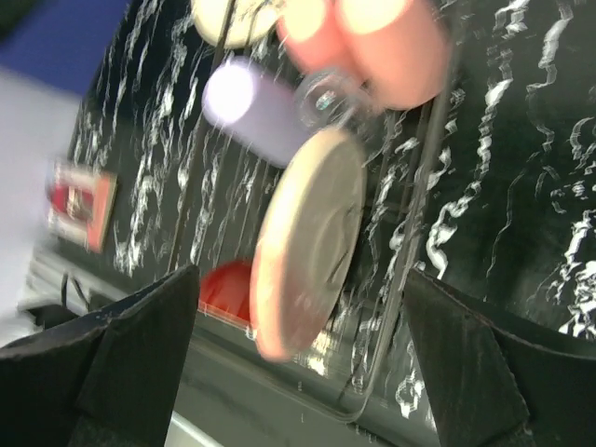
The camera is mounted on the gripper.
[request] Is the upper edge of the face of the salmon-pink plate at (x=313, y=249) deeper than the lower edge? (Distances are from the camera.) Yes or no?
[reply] No.
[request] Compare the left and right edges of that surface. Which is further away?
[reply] Right.
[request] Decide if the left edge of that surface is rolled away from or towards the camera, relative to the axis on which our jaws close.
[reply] Towards.
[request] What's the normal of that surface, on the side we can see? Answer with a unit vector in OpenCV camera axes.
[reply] [0.89, 0.23, -0.39]
